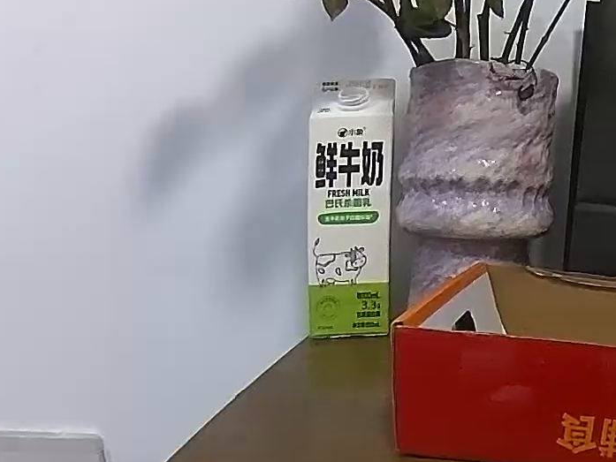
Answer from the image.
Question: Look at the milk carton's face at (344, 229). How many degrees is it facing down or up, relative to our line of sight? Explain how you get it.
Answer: Normal (right, down, forward): (-0.15, 0.09, -0.99)
Result: down by 5 degrees

